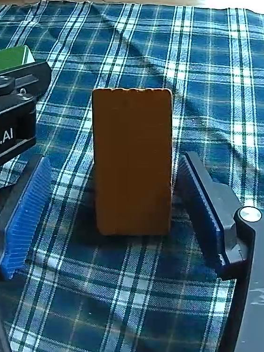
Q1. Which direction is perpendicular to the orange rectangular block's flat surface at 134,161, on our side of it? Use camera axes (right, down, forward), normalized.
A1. x=0.02, y=0.30, z=-0.95

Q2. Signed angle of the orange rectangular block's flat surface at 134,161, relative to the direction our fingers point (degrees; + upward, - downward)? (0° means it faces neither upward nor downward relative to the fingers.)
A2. 16

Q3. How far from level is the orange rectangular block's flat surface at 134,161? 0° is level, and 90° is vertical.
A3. 40 degrees.

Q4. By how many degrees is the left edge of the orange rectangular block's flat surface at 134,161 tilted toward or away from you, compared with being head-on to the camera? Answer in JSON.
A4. {"direction": "toward", "degrees": 2}

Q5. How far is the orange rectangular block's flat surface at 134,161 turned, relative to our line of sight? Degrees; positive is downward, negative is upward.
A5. 14

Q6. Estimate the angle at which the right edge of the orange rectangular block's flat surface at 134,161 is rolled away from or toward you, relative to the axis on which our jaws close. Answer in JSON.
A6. {"direction": "toward", "degrees": 2}

